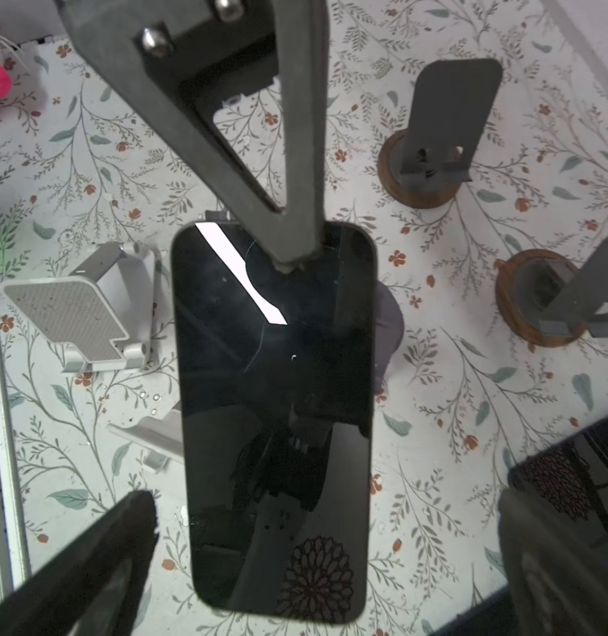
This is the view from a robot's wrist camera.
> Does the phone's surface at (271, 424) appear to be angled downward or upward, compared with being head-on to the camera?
Downward.
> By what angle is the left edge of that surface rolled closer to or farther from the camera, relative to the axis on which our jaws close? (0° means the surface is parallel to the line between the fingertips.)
5° farther from the camera.
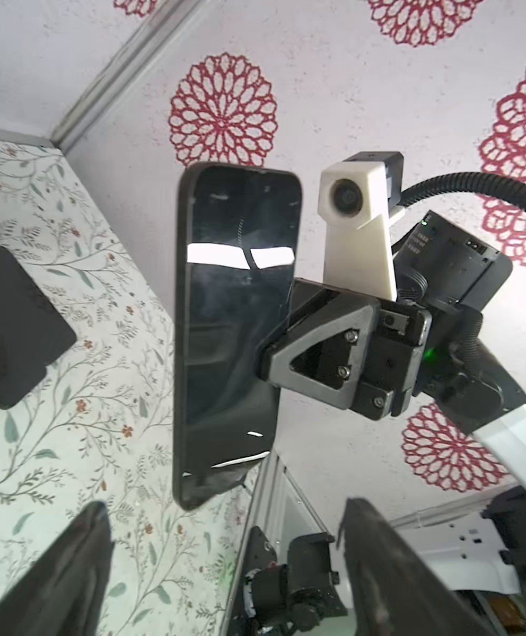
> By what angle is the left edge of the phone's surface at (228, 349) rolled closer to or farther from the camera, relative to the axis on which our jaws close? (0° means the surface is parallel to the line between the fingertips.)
31° closer to the camera.
